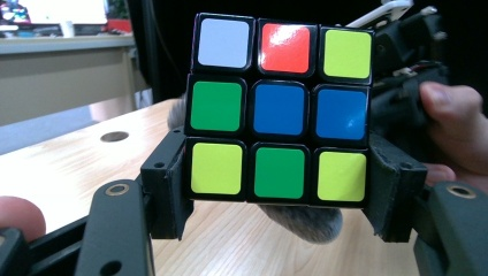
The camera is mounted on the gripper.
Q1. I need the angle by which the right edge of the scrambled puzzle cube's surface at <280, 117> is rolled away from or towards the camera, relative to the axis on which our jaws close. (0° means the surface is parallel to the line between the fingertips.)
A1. 1° away from the camera.

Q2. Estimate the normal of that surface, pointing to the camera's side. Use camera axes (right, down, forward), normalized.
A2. (0.02, 0.02, -1.00)

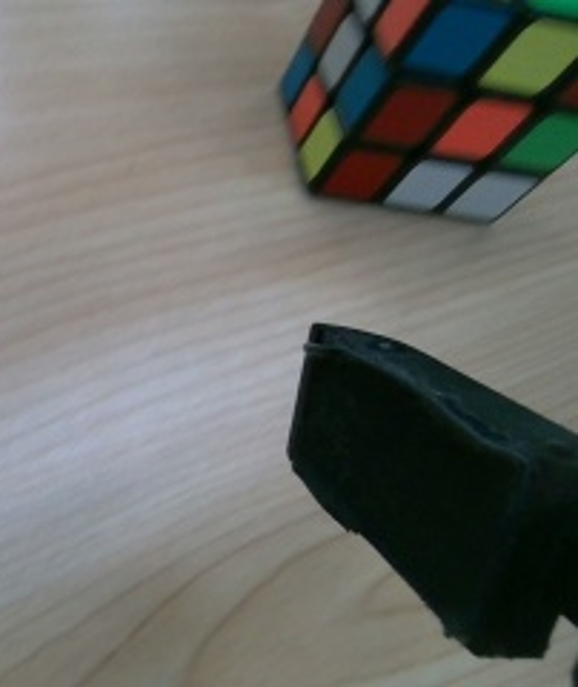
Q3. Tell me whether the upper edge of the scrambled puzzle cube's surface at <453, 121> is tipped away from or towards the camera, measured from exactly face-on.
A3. Towards the camera.

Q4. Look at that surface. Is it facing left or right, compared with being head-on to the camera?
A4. Right.

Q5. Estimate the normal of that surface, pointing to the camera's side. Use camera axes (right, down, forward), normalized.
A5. (0.13, 0.79, -0.59)

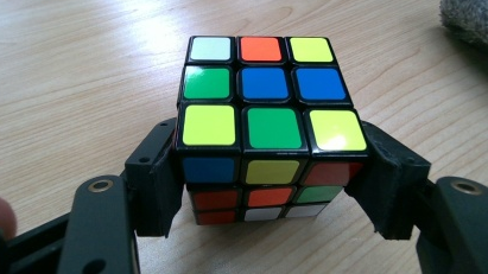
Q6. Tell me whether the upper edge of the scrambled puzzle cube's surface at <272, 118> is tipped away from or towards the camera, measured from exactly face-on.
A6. Away from the camera.

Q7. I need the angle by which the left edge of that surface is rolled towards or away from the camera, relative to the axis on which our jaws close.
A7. 3° towards the camera.

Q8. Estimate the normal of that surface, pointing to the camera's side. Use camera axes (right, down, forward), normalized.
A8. (0.08, -0.54, -0.84)

